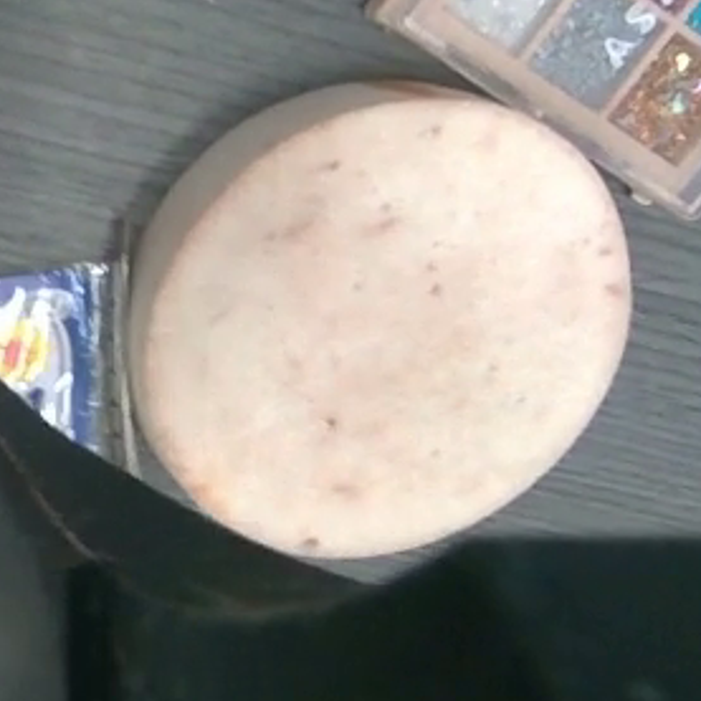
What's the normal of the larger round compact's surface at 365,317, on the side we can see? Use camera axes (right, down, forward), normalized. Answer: [0.47, 0.39, -0.79]
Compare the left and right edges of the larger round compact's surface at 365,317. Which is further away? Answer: right
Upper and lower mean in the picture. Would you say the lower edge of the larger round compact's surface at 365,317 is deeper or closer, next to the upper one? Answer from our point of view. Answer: deeper
